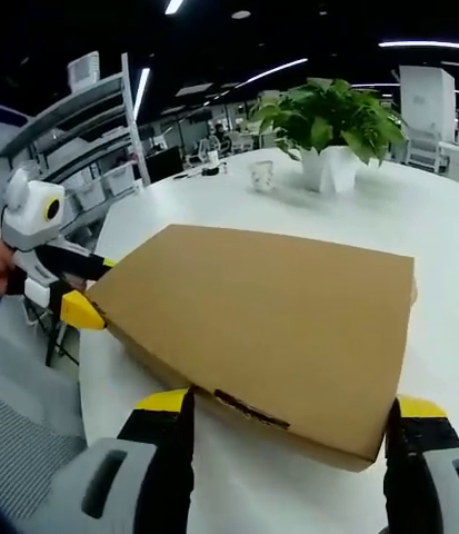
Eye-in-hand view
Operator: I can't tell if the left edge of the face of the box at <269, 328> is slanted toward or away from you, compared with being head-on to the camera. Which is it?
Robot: away
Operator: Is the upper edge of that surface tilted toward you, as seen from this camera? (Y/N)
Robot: N
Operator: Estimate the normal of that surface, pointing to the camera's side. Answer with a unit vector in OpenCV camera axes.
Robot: [-0.27, -0.79, -0.55]
